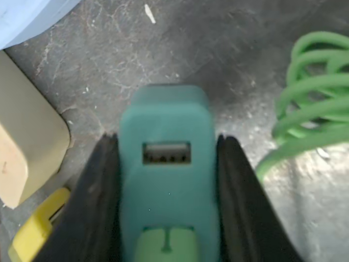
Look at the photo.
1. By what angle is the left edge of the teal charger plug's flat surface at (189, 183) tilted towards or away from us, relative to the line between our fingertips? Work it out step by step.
Normal (right, down, forward): [-0.06, 0.38, -0.92]
Line between the fingertips: [1.00, 0.00, 0.02]
Result: away from us by 4°
